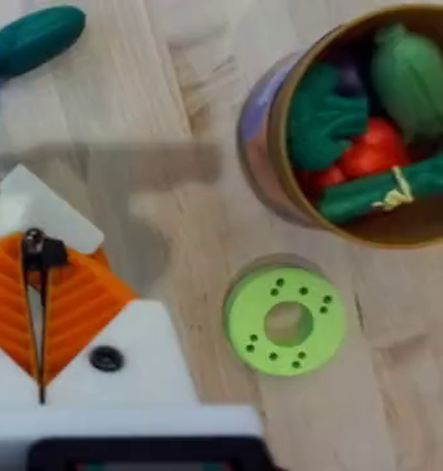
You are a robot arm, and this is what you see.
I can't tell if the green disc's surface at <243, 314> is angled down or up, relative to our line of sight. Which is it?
Down.
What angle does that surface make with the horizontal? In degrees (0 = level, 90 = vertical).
1°.
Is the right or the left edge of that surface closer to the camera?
The left edge.
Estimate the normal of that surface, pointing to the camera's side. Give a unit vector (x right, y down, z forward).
x=0.28, y=0.16, z=-0.95
